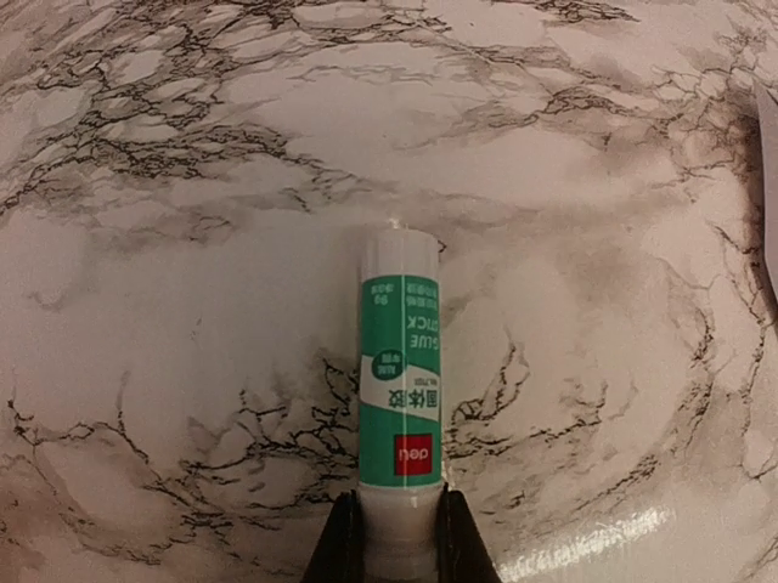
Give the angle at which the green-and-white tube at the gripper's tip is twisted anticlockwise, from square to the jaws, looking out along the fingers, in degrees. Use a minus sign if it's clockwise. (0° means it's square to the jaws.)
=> -1
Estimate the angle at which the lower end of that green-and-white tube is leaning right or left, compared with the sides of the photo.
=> 0°
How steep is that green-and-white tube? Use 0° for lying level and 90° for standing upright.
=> 2°
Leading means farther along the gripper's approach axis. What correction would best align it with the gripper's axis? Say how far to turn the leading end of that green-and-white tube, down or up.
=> turn it 52° down
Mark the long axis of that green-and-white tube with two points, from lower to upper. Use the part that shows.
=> (399, 579) and (401, 230)
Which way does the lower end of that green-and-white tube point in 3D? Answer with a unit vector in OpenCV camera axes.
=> x=-0.01, y=0.97, z=-0.25
